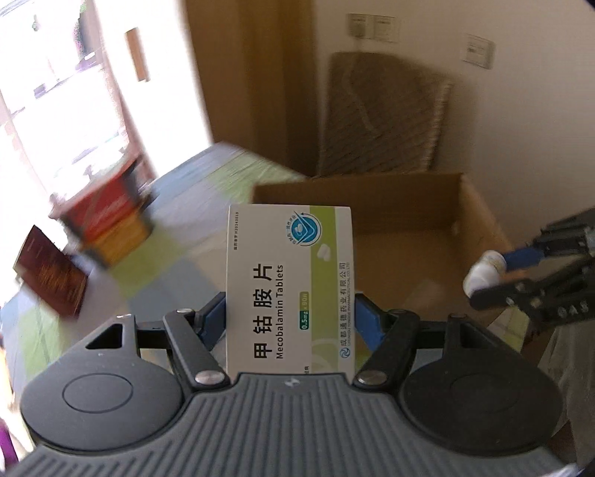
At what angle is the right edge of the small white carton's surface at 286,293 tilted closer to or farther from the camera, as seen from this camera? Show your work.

Normal (right, down, forward): [0.11, -0.29, -0.95]
Result: 4° farther.

